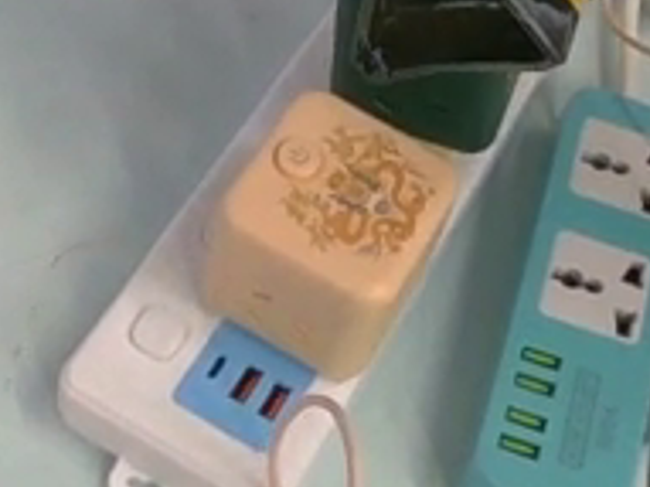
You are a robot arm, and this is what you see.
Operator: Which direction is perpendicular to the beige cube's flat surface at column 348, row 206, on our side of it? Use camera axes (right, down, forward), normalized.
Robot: (0.09, -0.44, -0.89)
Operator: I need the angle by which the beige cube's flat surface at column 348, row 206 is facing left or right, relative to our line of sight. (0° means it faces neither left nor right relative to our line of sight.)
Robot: 7° right
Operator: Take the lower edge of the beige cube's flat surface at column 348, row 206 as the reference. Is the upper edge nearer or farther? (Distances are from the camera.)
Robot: Farther
